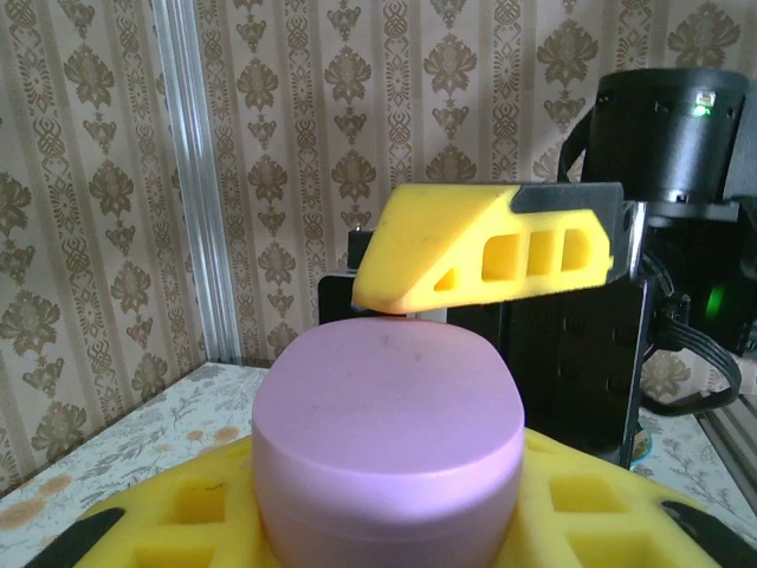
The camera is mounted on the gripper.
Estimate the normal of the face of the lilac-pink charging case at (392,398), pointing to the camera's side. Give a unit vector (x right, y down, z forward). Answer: [0.04, -0.90, -0.44]
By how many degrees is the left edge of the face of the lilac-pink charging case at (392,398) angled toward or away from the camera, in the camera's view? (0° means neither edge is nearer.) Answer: Toward by 5 deg
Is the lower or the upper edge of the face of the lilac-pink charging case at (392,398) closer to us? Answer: Lower
